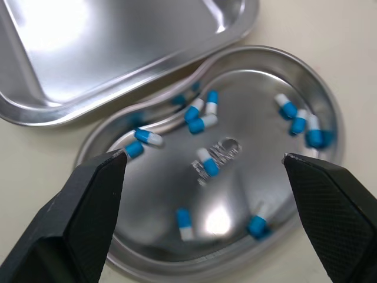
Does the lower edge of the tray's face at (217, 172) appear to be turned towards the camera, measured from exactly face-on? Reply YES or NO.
YES
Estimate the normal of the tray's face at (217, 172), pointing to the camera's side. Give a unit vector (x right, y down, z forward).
x=0.02, y=-0.32, z=-0.95
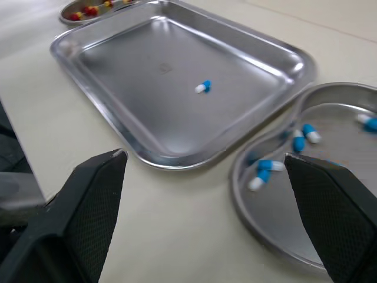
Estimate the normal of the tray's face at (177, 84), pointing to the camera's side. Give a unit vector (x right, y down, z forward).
x=-0.11, y=-0.62, z=-0.78
